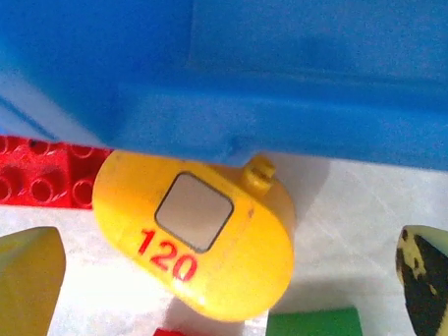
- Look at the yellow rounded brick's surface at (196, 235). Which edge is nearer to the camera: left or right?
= The right edge.
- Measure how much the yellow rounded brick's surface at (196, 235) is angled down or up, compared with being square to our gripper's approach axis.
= Up by 22°.
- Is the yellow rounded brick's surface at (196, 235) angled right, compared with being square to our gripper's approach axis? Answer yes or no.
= No.
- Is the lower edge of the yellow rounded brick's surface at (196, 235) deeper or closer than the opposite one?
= Deeper.
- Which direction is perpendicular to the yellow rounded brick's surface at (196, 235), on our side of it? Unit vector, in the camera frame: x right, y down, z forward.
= x=-0.18, y=0.24, z=-0.95
